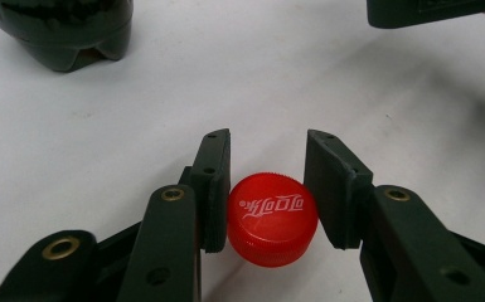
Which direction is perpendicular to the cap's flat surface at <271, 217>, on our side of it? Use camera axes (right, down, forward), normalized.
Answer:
[0.04, -0.68, -0.73]
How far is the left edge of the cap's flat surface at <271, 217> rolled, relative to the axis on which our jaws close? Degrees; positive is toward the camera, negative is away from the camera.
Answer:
3
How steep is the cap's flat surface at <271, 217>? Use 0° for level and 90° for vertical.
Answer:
17 degrees
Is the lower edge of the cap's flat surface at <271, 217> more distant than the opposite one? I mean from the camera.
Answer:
no
